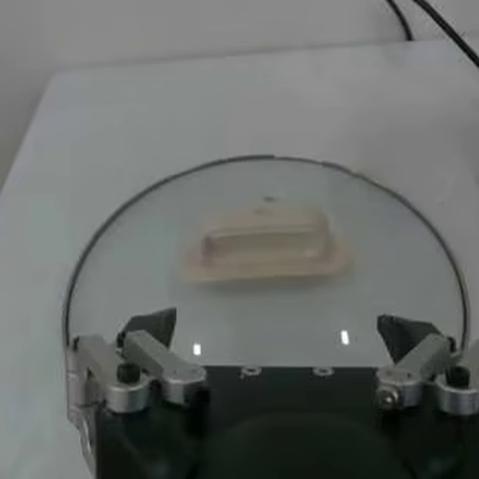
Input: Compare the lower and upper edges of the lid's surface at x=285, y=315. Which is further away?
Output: Upper
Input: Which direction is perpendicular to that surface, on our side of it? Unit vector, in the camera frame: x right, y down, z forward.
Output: [-0.06, -0.66, -0.75]
